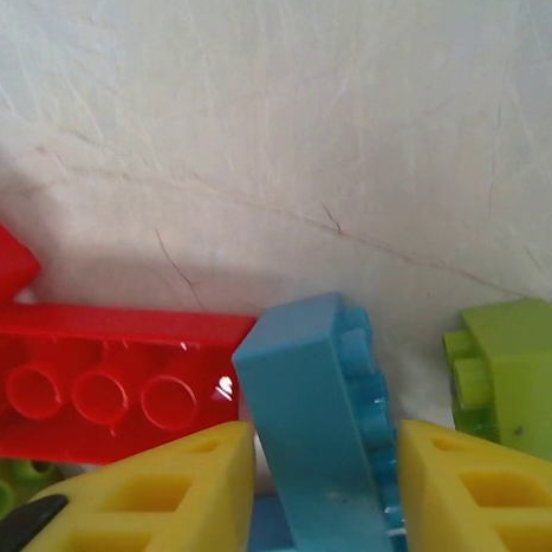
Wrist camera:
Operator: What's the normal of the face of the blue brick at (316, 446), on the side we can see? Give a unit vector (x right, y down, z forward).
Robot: (-0.17, 0.22, -0.96)
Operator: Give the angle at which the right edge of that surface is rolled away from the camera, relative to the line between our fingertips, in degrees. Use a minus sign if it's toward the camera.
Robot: -4
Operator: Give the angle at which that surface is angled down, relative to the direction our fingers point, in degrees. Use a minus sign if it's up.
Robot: -14
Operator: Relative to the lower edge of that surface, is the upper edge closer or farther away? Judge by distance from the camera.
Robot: Closer.
